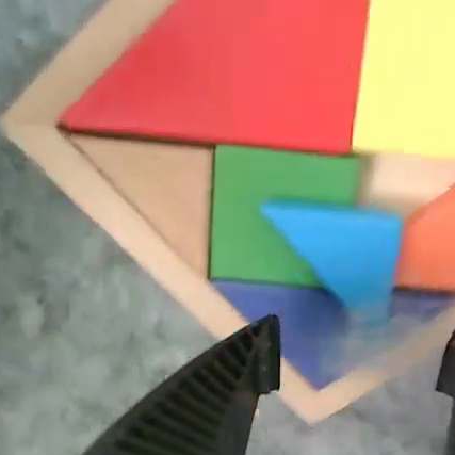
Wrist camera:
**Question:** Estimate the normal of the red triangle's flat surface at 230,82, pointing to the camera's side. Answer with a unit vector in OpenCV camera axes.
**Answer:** [-0.15, 0.36, -0.92]

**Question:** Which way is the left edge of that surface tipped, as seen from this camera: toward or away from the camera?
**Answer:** away from the camera

